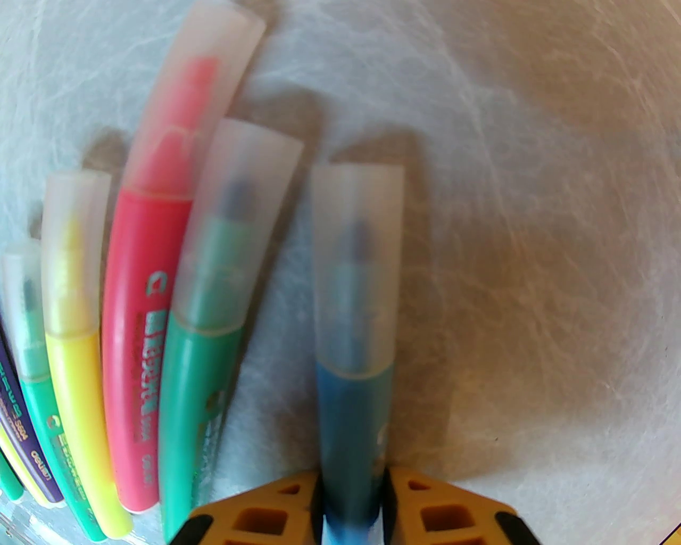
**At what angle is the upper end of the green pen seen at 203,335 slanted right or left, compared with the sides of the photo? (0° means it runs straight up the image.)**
10 degrees right

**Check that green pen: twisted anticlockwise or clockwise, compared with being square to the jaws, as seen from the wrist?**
Clockwise

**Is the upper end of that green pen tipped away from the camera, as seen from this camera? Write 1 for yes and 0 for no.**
0

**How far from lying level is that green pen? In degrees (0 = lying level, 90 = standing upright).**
4 degrees

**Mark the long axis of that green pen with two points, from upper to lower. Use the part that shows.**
258,126 and 185,544

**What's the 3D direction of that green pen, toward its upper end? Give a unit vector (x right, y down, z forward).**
(0.31, -0.93, -0.19)

